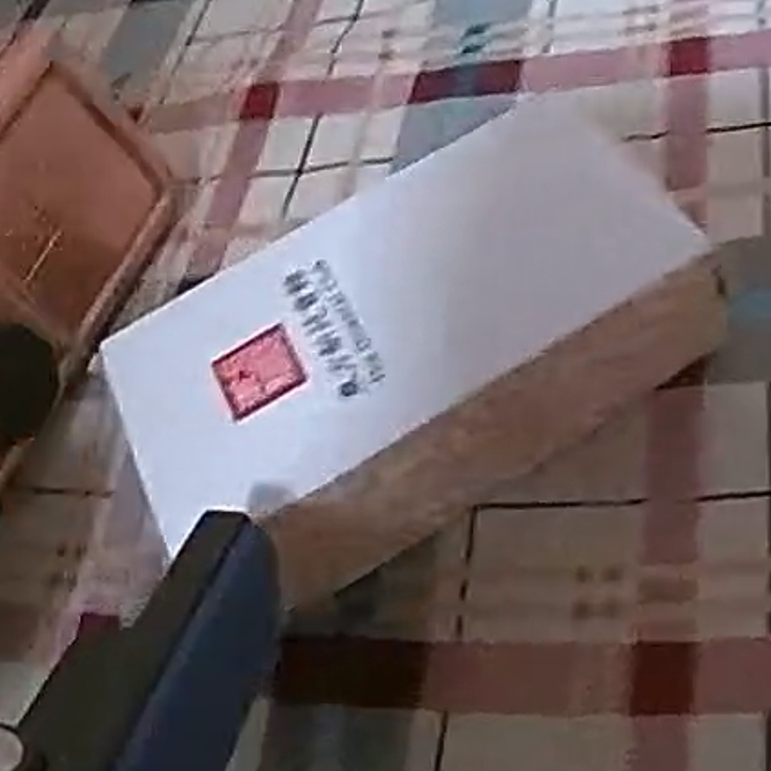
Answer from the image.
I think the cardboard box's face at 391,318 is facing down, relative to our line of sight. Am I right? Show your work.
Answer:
Normal (right, down, forward): x=-0.30, y=-0.49, z=-0.82
Result: No.
